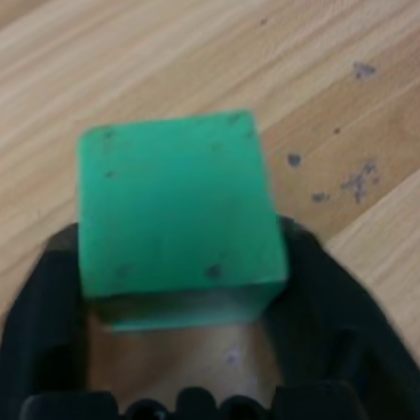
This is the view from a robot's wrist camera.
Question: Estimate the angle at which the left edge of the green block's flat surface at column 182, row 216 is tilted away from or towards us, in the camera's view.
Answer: towards by 3 deg

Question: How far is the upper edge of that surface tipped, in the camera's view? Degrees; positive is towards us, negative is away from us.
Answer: -21

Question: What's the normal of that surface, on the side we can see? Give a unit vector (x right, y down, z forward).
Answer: [0.10, -0.38, -0.92]

